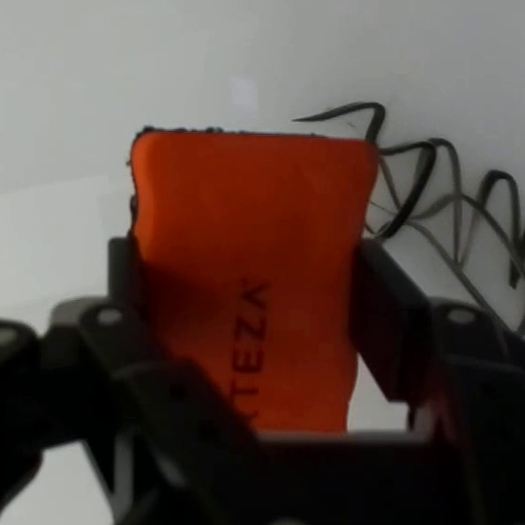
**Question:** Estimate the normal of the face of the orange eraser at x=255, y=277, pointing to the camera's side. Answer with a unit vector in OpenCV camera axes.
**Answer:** (0.26, 0.18, -0.95)

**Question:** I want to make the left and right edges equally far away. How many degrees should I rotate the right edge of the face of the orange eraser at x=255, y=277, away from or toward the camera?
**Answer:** Turn it toward the camera by 15 degrees.

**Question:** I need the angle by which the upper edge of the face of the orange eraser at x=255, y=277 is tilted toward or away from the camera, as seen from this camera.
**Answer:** Toward by 12 degrees.

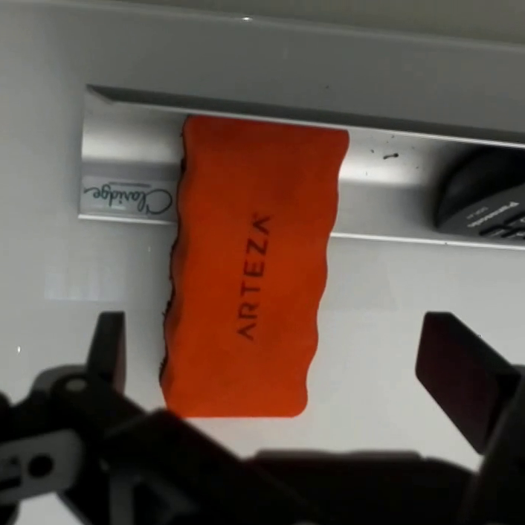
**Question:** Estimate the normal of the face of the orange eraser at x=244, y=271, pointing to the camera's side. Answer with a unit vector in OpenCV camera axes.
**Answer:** (0.29, 0.21, -0.93)

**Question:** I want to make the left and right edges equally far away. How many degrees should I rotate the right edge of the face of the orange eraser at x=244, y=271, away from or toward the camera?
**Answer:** Turn it toward the camera by 15 degrees.

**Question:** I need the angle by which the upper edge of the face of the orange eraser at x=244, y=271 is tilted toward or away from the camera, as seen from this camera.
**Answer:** Toward by 13 degrees.

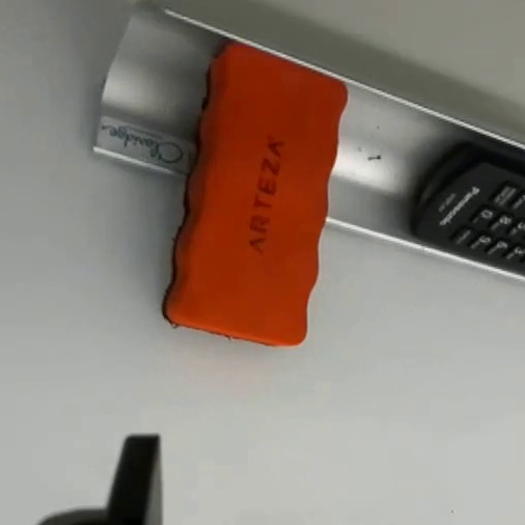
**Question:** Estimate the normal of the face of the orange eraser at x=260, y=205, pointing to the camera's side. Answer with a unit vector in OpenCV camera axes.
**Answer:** (0.40, -0.15, -0.90)

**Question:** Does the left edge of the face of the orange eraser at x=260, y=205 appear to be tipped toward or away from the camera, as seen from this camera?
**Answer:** Toward.

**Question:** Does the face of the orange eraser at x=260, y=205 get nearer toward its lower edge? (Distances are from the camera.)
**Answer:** Yes.

